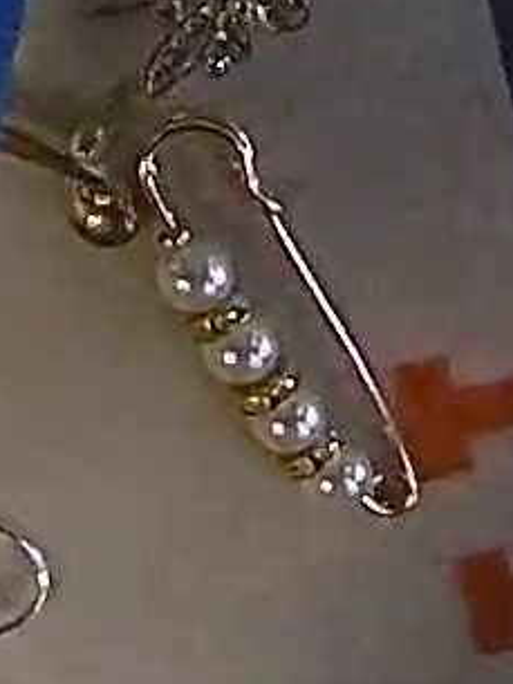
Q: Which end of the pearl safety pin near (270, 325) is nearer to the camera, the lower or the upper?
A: the upper end
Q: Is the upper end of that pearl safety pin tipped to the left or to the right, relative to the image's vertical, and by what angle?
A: 30° to the left
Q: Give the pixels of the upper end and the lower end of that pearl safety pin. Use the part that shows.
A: (160, 123) and (387, 522)
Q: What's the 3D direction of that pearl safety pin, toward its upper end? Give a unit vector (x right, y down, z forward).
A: (-0.43, -0.82, -0.37)
